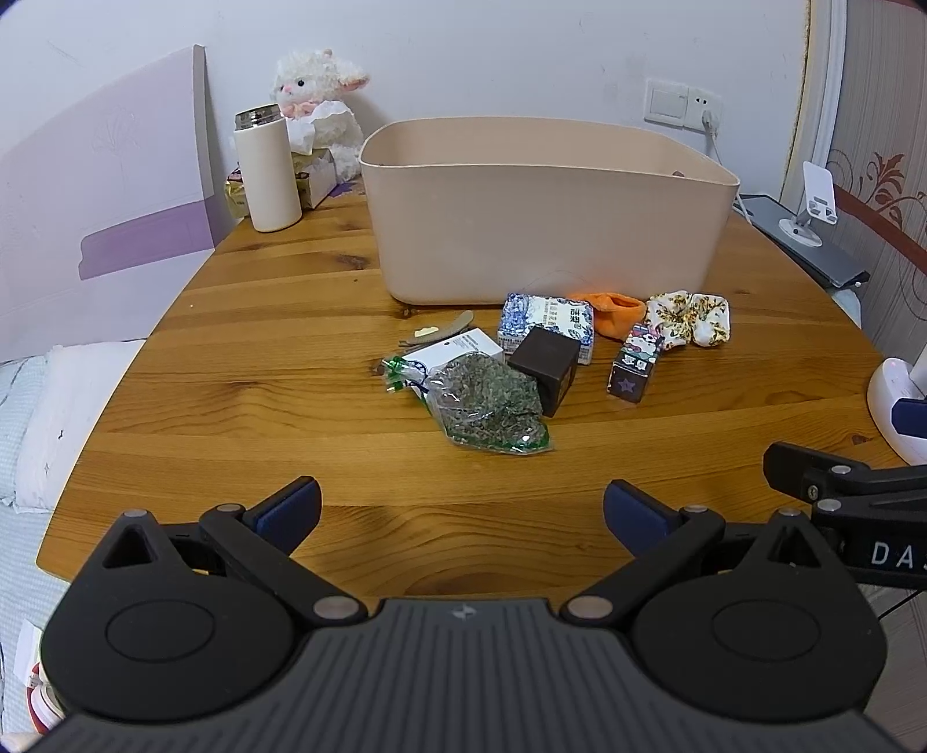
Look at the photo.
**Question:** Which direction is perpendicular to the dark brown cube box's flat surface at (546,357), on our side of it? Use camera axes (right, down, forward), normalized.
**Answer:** (-0.02, -0.73, -0.68)

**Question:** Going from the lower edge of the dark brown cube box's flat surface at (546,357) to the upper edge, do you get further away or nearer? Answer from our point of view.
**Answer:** further away

